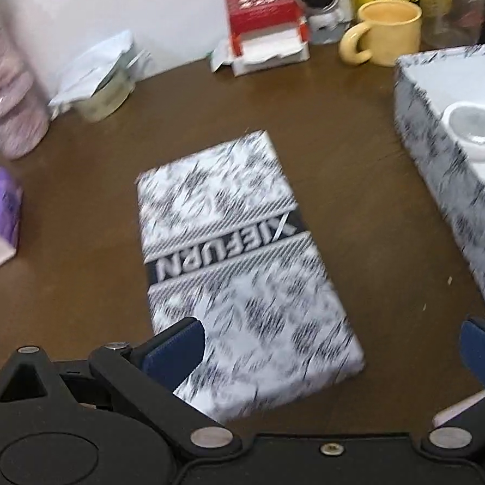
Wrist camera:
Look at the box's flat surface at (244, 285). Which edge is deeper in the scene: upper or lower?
upper
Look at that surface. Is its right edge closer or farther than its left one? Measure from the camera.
closer
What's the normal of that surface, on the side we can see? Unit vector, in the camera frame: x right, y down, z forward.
x=-0.25, y=-0.55, z=-0.80
